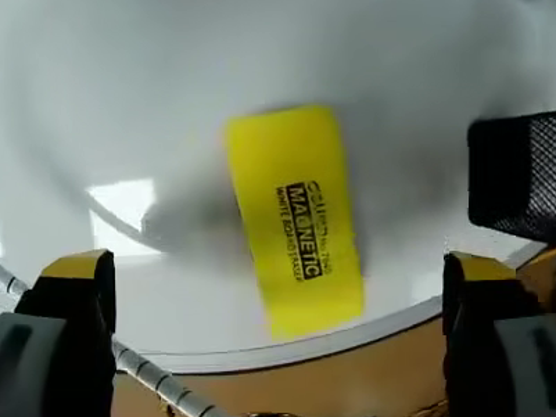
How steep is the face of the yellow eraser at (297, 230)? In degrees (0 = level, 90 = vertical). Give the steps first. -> Normal (right, down, forward): x=0.07, y=0.18, z=-0.98
Up: x=0.12, y=0.20, z=-0.97
Result: 3°
